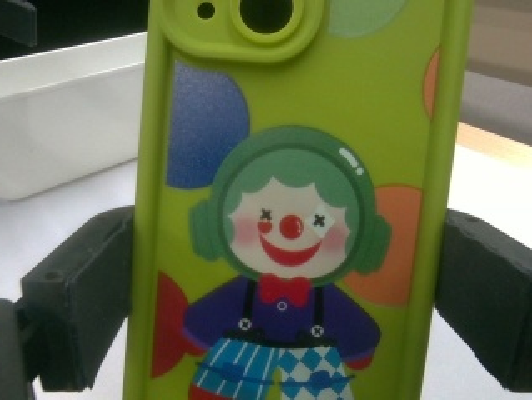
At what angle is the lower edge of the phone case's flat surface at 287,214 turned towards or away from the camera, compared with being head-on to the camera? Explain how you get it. Normal (right, down, forward): x=0.02, y=0.10, z=-0.99
Result: Away by 8°
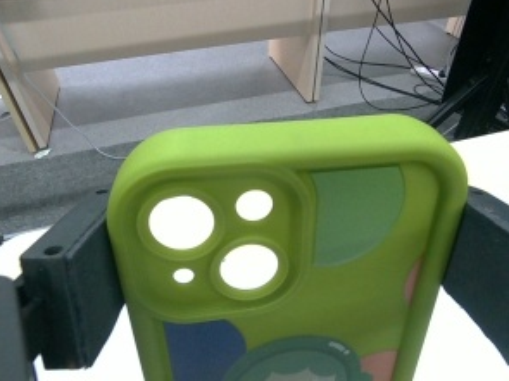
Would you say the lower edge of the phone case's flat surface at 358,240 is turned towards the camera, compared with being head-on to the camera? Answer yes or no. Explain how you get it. Normal (right, down, forward): x=0.13, y=0.48, z=-0.86
Result: No
